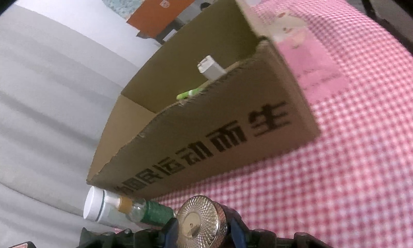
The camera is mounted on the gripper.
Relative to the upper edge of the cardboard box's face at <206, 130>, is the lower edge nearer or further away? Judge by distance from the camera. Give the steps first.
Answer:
Normal (right, down, forward): (0.01, 0.77, -0.64)
Result: Further away
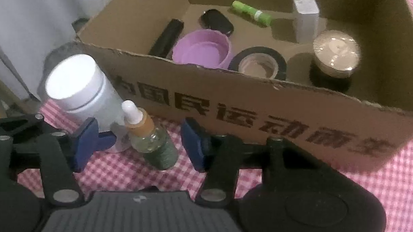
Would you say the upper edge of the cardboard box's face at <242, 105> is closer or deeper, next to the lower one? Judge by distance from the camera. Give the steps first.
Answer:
Normal (right, down, forward): (-0.37, 0.84, -0.39)
Result: Closer
